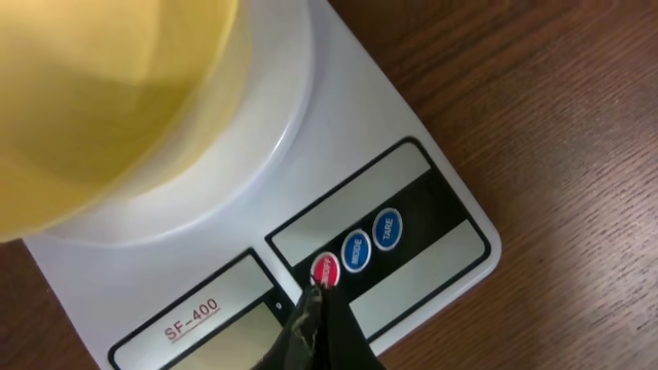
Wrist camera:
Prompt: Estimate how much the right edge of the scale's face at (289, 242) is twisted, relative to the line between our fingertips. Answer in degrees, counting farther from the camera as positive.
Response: 0

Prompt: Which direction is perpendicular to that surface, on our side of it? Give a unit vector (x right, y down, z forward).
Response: (0.00, -0.03, -1.00)

